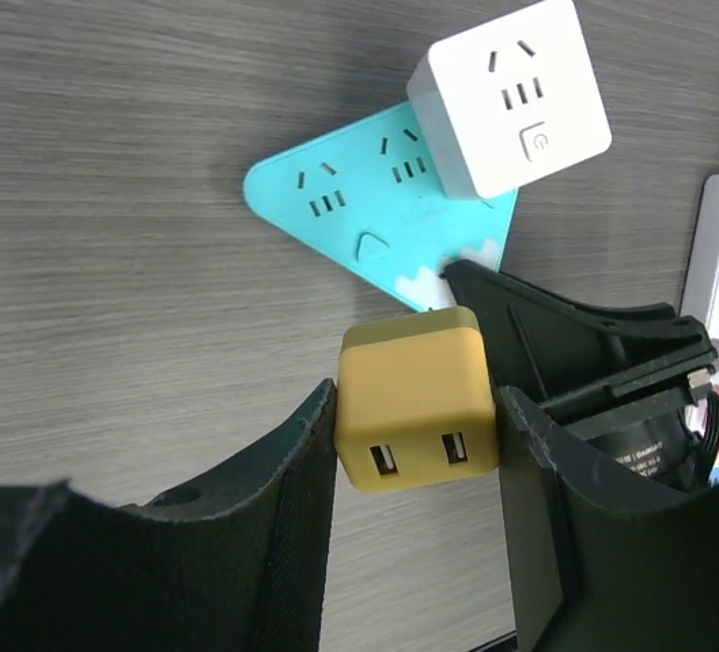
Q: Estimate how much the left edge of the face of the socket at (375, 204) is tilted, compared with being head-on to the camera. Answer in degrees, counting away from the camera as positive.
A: -3
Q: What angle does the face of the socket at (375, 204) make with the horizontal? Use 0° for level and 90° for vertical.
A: 21°
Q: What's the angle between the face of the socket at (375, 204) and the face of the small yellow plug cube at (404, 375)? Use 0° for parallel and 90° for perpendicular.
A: 59°
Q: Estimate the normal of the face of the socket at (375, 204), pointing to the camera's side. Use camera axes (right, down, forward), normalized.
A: x=0.03, y=0.26, z=-0.97
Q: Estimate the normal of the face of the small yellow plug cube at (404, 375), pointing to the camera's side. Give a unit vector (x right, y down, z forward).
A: x=-0.23, y=-0.66, z=-0.71
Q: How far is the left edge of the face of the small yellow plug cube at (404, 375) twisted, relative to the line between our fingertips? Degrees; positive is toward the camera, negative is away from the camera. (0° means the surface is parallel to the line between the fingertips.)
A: -8
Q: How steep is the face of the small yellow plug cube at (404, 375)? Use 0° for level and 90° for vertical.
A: 63°
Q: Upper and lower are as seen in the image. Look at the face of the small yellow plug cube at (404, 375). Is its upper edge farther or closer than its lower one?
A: Farther
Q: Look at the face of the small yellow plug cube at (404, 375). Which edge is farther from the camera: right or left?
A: Left
